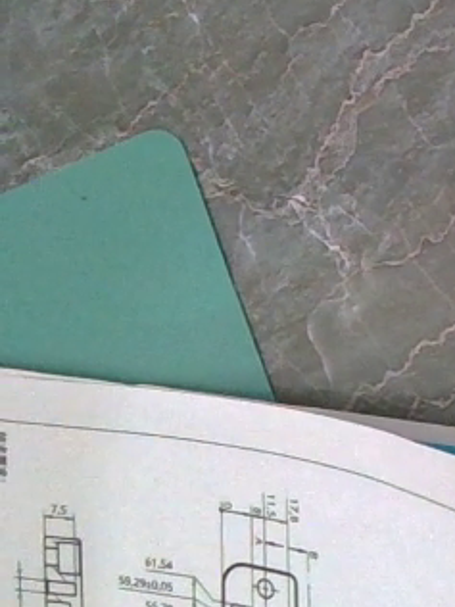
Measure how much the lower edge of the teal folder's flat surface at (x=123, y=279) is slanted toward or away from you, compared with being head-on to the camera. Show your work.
Normal (right, down, forward): (-0.62, 0.06, -0.78)
Result: Away by 3 deg
